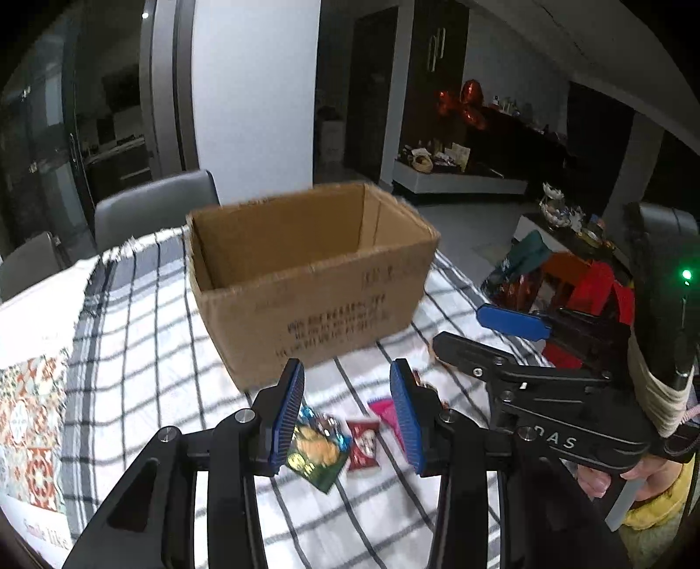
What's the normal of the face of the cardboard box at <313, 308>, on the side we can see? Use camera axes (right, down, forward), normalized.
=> [0.47, 0.63, -0.62]
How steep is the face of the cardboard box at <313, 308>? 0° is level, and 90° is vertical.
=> 87 degrees
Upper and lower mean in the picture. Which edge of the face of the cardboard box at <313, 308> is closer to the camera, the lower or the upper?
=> Upper
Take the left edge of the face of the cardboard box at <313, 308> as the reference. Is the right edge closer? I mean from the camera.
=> Nope
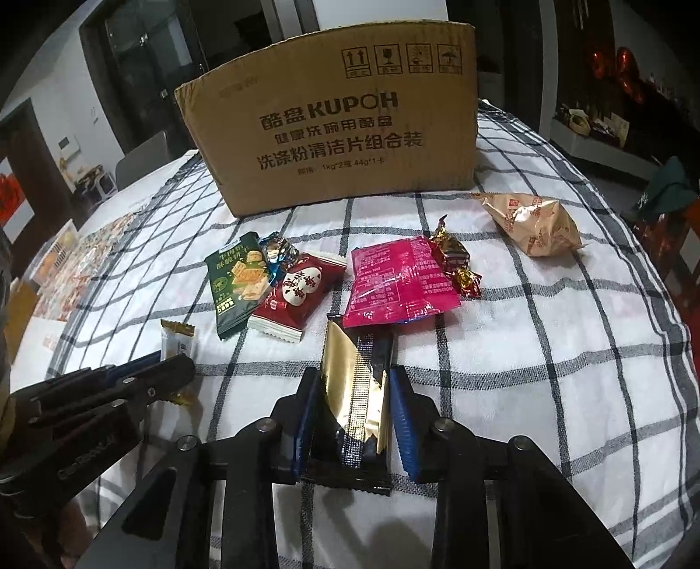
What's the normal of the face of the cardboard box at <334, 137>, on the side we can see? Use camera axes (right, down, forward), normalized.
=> [-0.04, 0.80, -0.60]
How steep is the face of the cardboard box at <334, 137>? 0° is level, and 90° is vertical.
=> 87 degrees
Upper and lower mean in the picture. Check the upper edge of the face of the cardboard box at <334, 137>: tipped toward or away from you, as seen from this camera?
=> Toward
